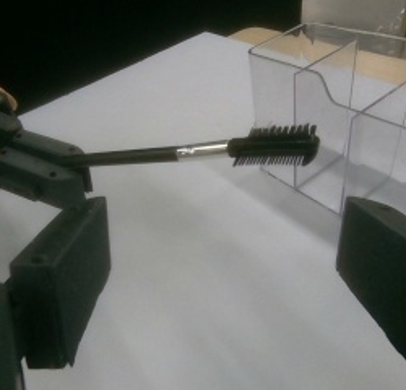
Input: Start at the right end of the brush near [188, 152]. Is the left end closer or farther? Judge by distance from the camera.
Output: Farther
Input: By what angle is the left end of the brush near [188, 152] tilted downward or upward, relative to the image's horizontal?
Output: 4 degrees down
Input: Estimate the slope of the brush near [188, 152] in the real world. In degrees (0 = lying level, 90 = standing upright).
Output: 10 degrees
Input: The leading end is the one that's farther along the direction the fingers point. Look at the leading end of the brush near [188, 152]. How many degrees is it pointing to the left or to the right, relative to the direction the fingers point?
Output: 61 degrees left
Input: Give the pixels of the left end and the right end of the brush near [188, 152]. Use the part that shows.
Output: [57, 161] and [319, 144]
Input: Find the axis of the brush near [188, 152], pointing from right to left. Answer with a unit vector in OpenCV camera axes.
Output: [-0.89, 0.00, 0.47]
